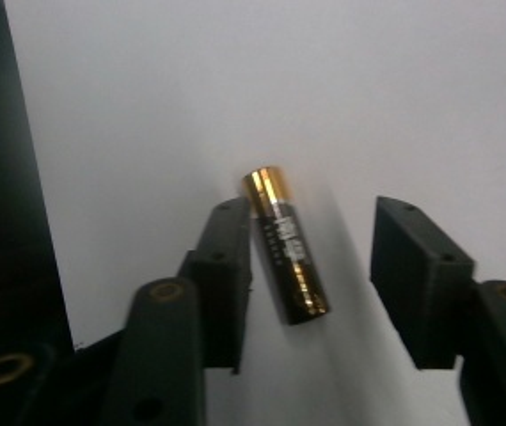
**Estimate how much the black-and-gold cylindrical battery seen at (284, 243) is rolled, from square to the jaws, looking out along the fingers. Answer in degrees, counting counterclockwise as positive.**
20

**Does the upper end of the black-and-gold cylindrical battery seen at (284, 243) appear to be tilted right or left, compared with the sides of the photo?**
Left

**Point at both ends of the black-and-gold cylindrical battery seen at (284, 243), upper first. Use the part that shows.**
(259, 169) and (309, 319)

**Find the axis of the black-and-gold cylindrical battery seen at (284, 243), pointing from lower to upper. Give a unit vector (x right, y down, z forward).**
(-0.30, -0.94, 0.18)

